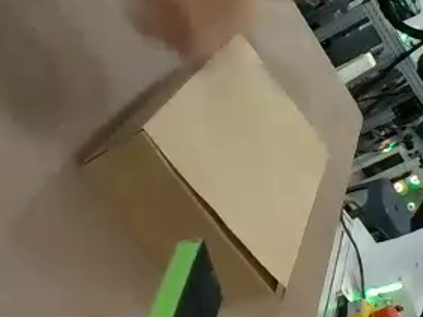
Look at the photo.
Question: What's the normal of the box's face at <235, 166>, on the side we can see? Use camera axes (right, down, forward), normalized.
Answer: [0.75, -0.37, -0.55]

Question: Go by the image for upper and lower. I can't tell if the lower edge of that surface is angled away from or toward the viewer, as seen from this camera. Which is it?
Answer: Toward.

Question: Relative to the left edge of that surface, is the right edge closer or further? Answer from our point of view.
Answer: Further.

